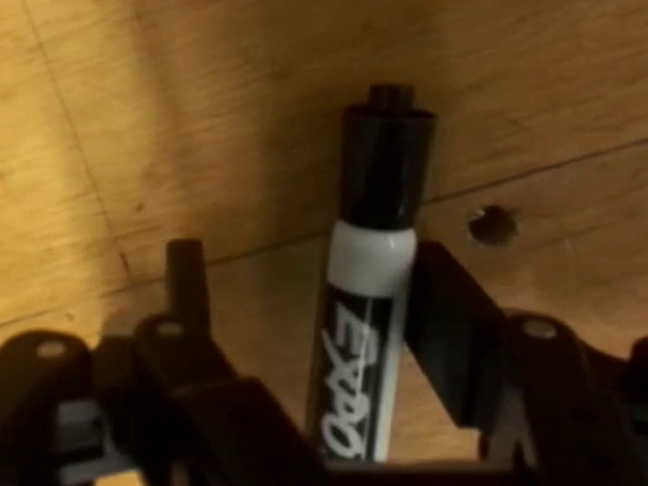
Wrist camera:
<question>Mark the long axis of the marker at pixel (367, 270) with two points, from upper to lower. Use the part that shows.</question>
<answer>(396, 84) and (338, 462)</answer>
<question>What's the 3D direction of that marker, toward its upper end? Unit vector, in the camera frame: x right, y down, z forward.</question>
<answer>(0.14, -0.97, -0.21)</answer>
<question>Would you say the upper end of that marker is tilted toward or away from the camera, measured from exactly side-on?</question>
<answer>toward the camera</answer>
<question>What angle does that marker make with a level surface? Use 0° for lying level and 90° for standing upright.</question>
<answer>5°</answer>
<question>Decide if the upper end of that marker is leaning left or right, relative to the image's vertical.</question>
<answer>right</answer>
